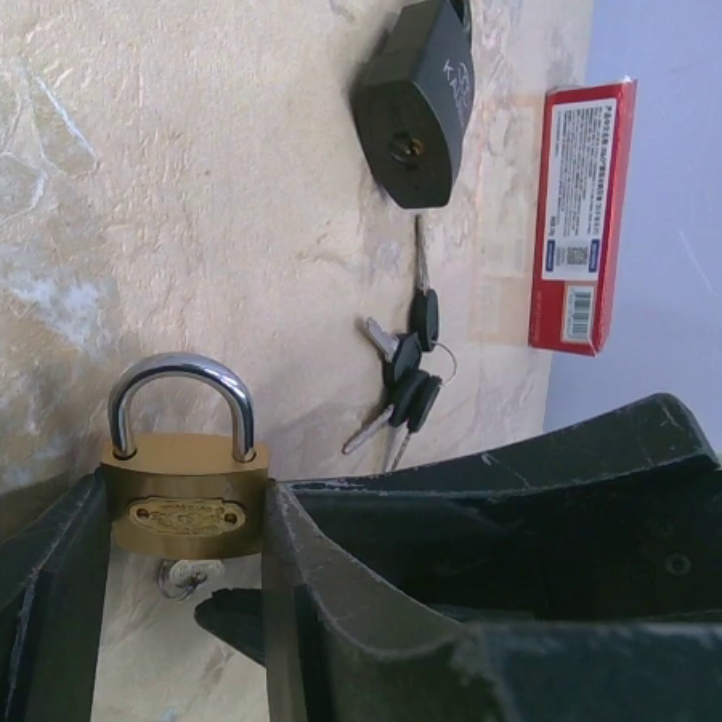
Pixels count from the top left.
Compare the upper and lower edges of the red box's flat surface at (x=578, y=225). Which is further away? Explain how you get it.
Normal (right, down, forward): (-0.34, 0.41, -0.84)
Result: Lower
